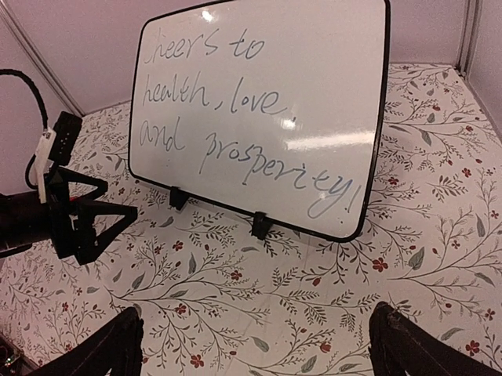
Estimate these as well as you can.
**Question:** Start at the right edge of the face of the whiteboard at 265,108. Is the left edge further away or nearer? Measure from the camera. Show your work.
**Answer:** Normal (right, down, forward): (-0.51, 0.15, -0.84)
Result: further away

